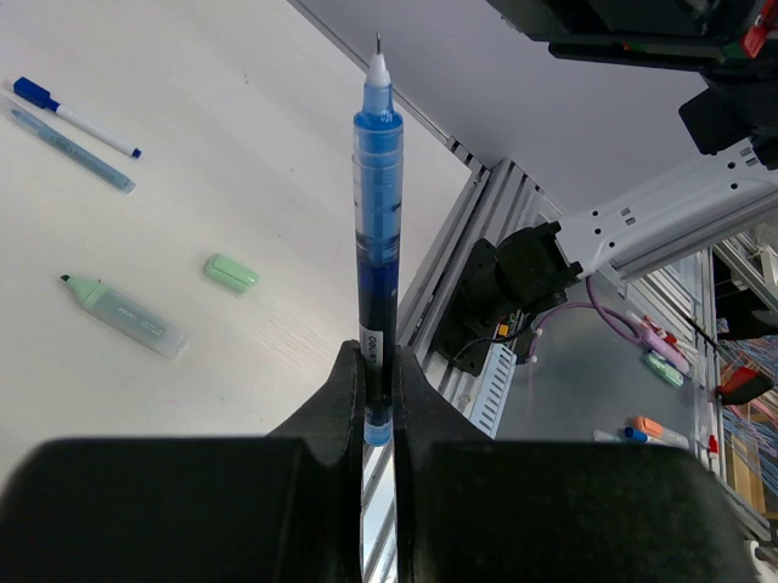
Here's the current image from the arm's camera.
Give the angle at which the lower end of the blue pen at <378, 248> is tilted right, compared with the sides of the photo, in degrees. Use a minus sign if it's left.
0

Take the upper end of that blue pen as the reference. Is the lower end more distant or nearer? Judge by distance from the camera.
more distant

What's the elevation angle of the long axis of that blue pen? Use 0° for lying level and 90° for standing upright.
53 deg

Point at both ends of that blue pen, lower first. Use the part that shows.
<379, 445> and <377, 37>

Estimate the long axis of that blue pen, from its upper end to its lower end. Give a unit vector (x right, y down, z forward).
x=-0.01, y=0.74, z=0.67

